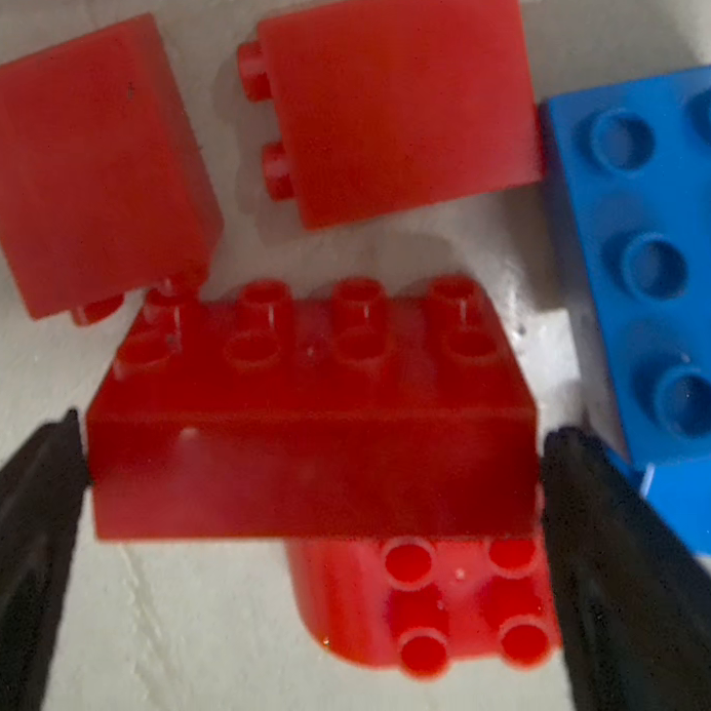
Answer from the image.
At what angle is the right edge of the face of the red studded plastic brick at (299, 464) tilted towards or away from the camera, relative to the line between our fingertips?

4 degrees towards

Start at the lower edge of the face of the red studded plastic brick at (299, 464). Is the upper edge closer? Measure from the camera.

yes

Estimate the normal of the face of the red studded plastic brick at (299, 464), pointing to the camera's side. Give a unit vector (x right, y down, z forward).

(-0.01, 0.50, -0.87)

